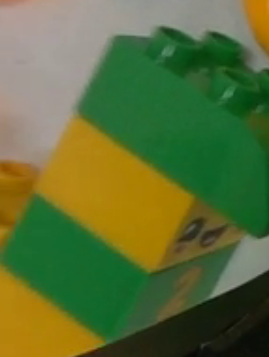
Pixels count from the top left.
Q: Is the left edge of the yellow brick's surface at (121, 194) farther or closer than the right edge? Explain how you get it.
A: Normal (right, down, forward): x=-0.63, y=0.13, z=-0.77
Result: Farther.
